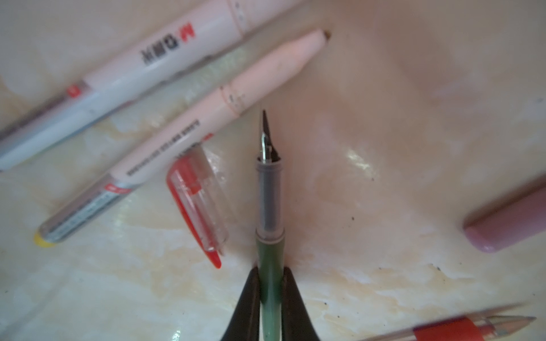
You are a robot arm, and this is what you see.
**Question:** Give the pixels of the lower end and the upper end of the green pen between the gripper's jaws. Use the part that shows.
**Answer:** column 272, row 340 and column 267, row 110

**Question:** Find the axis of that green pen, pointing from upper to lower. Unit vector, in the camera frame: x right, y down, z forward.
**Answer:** x=0.01, y=0.94, z=0.35

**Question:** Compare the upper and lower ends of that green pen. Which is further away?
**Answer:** lower

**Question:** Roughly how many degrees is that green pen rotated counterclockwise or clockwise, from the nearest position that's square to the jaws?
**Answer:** 1° CCW

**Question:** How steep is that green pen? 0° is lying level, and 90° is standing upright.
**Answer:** 8°

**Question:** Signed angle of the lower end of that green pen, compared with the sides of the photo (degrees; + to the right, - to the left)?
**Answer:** 1

